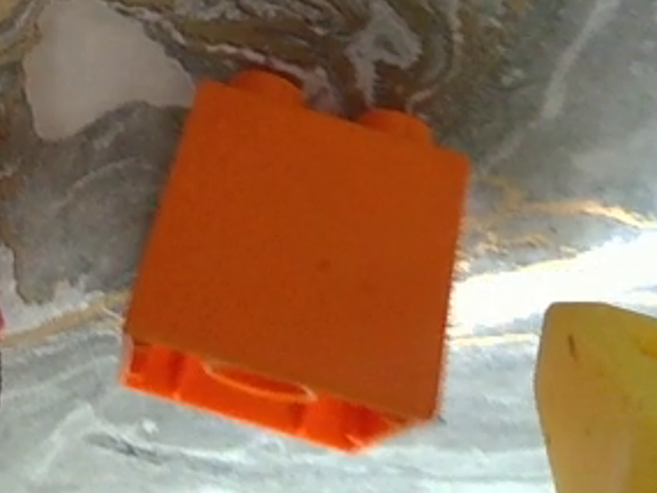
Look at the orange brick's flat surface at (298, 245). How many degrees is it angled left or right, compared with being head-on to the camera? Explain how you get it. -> Normal (right, down, forward): (0.23, -0.08, -0.97)
Result: Right by 11 deg
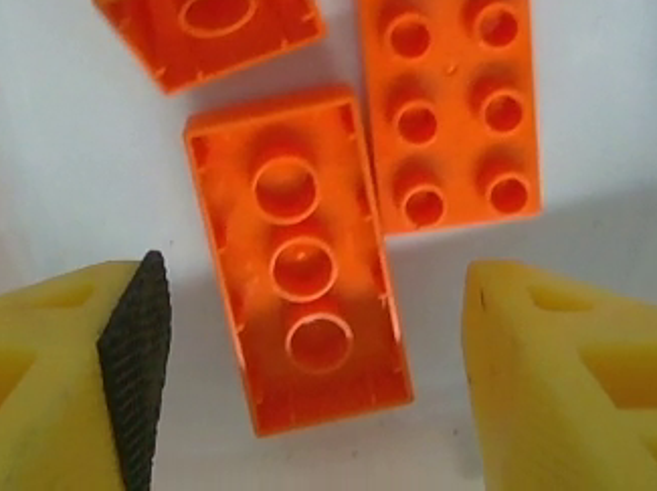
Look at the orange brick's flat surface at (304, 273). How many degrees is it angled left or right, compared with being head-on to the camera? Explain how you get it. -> Normal (right, down, forward): (0.09, 0.43, -0.90)
Result: Right by 4 deg
